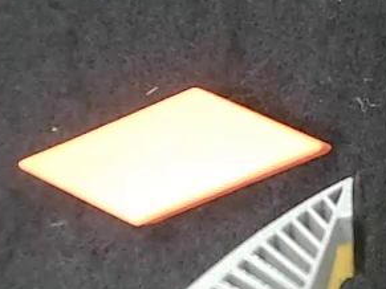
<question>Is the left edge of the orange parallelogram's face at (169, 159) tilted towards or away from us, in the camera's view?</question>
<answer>away</answer>
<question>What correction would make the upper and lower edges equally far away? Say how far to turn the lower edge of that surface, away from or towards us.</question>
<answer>turn it 8° away from us</answer>
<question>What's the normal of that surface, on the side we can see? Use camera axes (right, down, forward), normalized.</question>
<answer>(-0.47, -0.15, -0.87)</answer>
